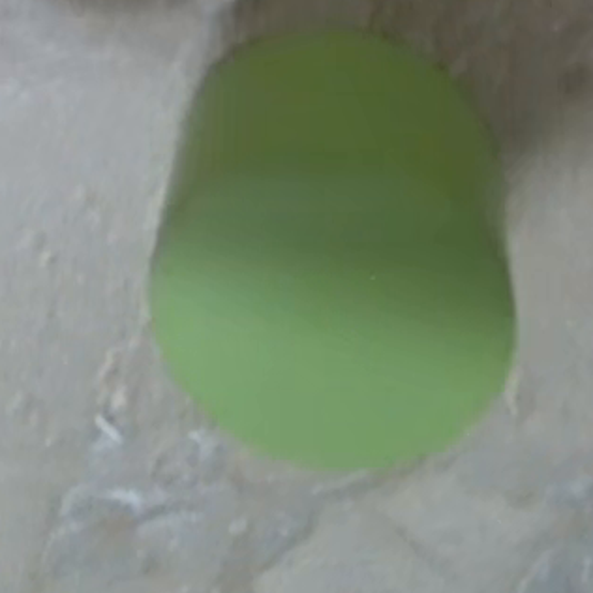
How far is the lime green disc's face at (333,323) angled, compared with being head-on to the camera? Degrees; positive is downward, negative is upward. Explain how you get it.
Normal (right, down, forward): [-0.05, 0.62, -0.78]
Result: 39

